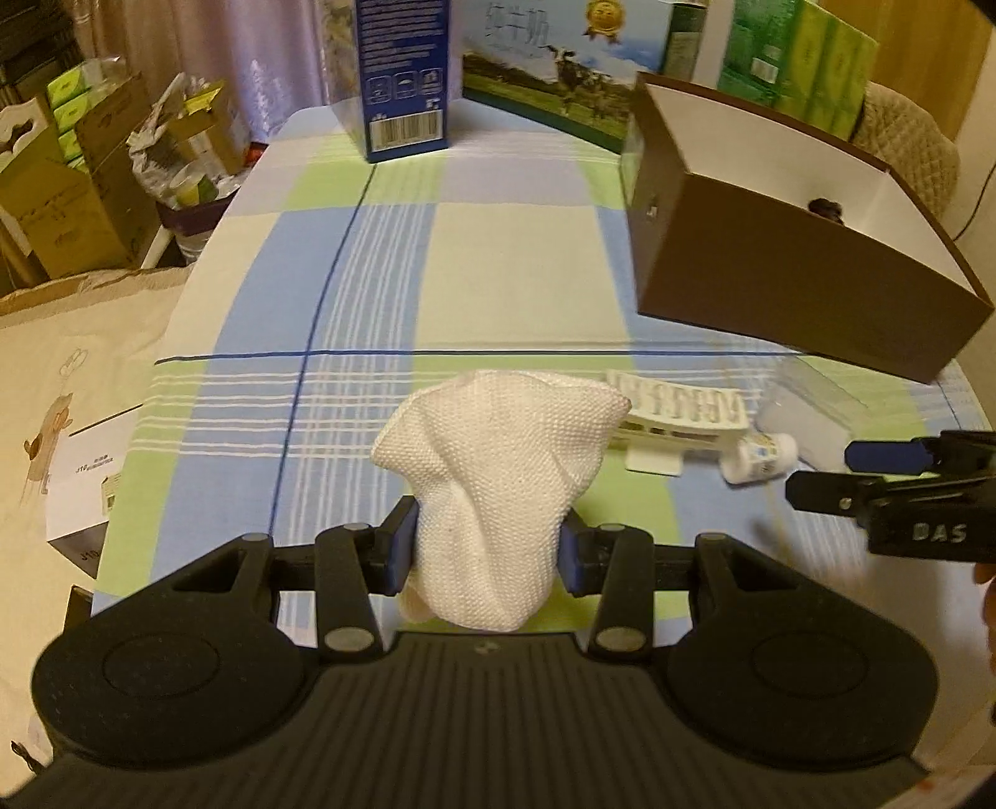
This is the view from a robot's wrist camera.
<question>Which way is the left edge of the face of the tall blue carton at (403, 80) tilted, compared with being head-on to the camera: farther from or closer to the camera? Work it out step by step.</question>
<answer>Normal (right, down, forward): (0.45, 0.77, -0.46)
Result: closer</answer>
